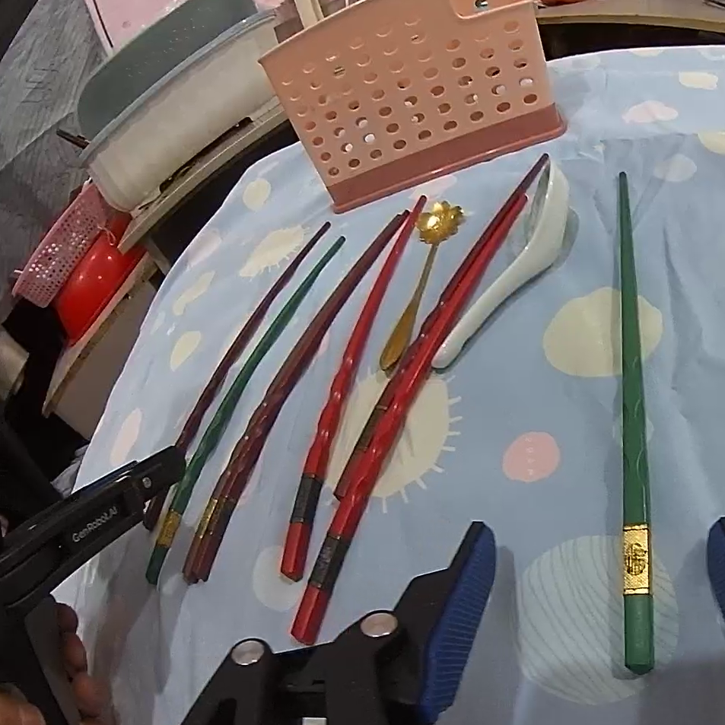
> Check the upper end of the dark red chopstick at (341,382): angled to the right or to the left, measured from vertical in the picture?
Right.
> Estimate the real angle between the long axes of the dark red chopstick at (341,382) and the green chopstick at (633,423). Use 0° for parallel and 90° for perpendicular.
2°.
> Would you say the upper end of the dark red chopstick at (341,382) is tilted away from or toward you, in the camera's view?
Away.
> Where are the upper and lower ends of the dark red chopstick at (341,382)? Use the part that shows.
(424,196) and (290,579)
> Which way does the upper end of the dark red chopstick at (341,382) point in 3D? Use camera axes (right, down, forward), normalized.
[0.27, -0.76, 0.59]
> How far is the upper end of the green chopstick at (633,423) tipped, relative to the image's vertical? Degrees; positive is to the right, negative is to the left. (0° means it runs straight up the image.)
-2
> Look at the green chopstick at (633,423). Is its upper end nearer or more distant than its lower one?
More distant.
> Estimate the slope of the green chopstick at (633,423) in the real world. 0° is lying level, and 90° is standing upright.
1°.
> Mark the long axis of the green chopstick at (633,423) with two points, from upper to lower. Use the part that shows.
(622,172) and (638,673)
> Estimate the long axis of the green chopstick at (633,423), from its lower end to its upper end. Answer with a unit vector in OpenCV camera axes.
[0.31, -0.75, 0.58]
